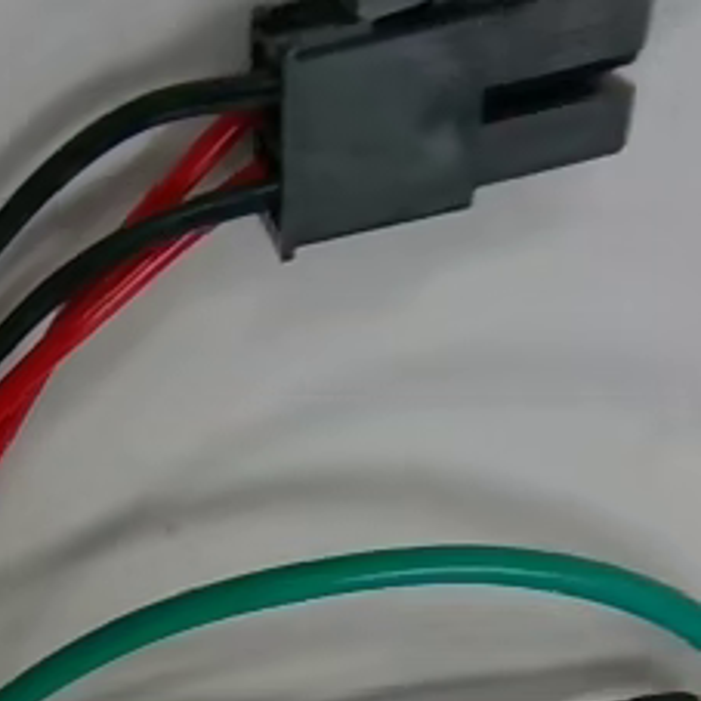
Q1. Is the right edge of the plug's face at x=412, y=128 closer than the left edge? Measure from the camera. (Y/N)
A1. N

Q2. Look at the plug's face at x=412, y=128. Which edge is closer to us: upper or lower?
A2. the upper edge

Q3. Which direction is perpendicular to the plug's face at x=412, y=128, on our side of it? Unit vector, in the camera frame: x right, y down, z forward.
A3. x=0.27, y=0.27, z=-0.93

